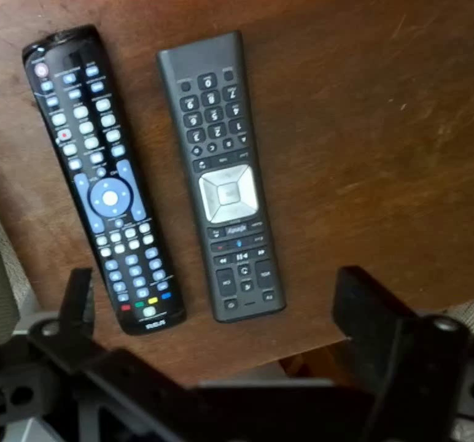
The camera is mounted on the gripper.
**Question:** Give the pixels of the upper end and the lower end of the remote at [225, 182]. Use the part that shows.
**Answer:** [201, 40] and [249, 319]

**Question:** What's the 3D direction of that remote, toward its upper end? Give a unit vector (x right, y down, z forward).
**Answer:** [-0.15, -0.93, -0.33]

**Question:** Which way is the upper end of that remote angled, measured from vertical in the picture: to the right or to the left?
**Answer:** To the left.

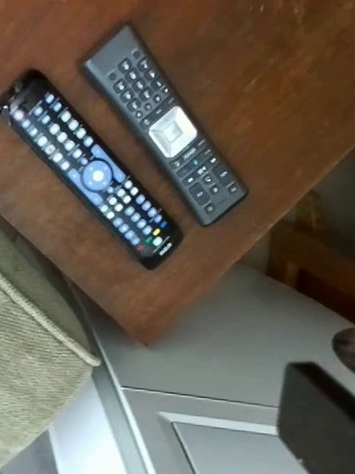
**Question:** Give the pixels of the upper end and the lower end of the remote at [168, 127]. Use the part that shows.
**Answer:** [105, 41] and [229, 211]

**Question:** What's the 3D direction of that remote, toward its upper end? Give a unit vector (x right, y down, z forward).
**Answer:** [-0.55, -0.72, -0.42]

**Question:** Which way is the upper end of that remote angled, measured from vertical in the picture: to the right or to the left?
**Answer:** To the left.

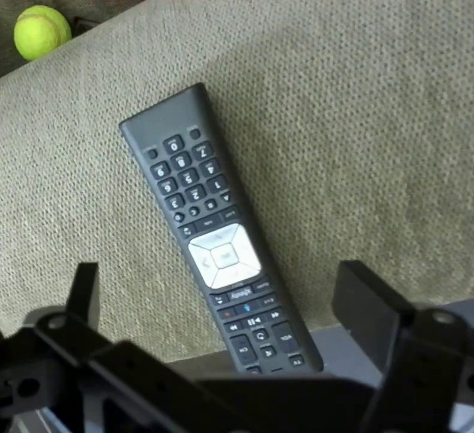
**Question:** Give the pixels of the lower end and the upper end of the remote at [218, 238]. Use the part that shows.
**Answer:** [284, 383] and [157, 103]

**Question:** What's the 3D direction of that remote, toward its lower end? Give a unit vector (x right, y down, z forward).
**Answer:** [0.38, 0.88, 0.28]

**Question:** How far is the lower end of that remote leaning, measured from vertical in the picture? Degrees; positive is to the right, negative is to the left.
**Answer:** 24

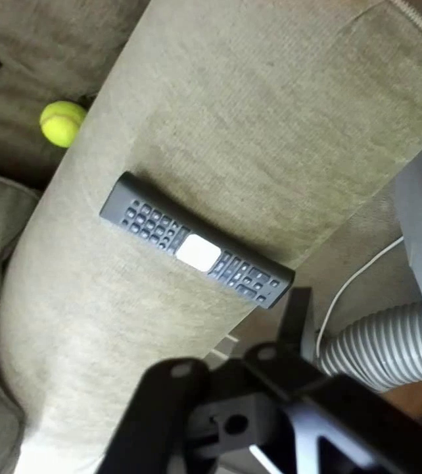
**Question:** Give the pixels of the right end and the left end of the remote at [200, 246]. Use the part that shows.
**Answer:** [283, 296] and [109, 192]

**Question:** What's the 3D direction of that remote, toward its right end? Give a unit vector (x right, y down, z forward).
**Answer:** [0.84, 0.53, 0.08]

